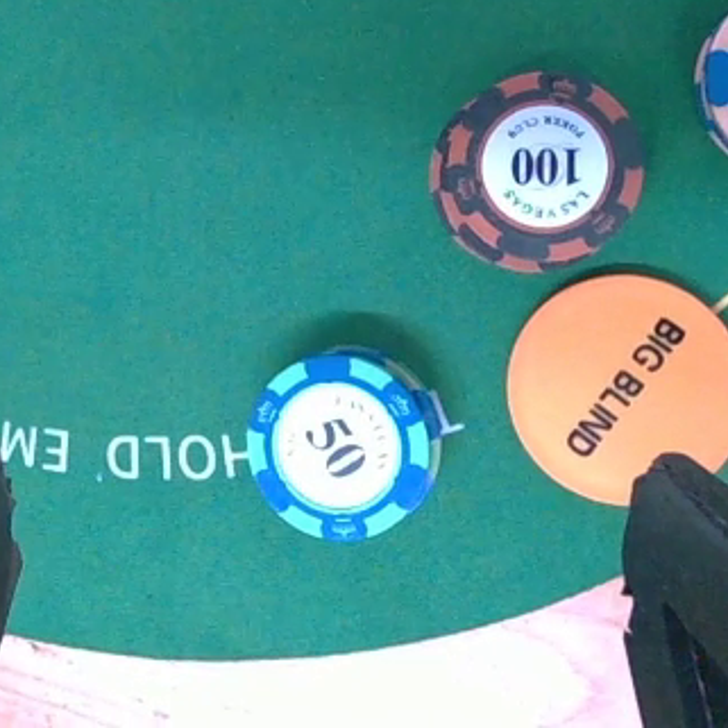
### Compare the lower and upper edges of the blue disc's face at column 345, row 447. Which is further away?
lower

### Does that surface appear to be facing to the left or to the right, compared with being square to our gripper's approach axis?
left

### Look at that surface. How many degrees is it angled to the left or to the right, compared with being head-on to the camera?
left by 12°

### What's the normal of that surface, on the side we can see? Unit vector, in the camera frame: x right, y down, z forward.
[-0.18, 0.18, -0.97]

